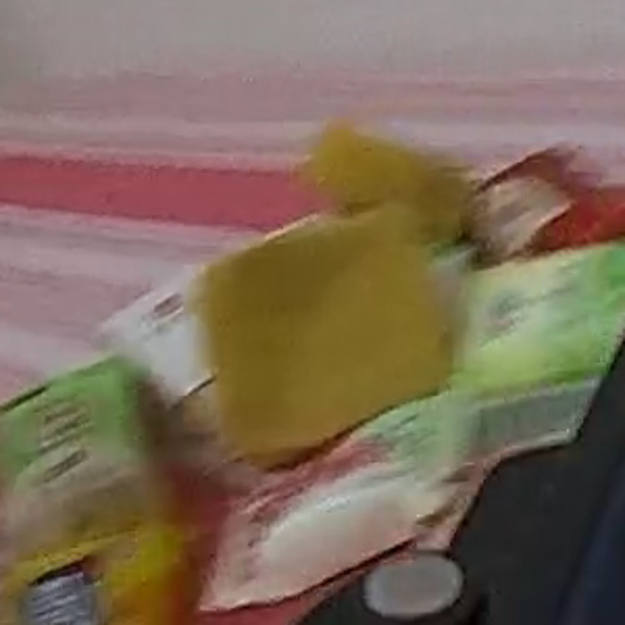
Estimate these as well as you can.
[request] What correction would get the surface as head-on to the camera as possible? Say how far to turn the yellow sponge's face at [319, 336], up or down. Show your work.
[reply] Normal (right, down, forward): (-0.06, -0.04, -1.00)
Result: Turn it down by 1 deg.
